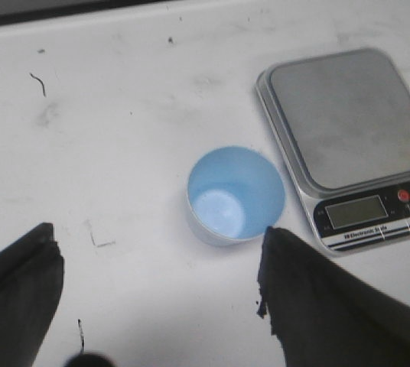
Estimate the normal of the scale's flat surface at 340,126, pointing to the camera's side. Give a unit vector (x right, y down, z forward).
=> (0.12, -0.30, -0.95)
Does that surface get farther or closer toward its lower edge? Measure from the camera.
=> closer
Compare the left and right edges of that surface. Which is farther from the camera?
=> right
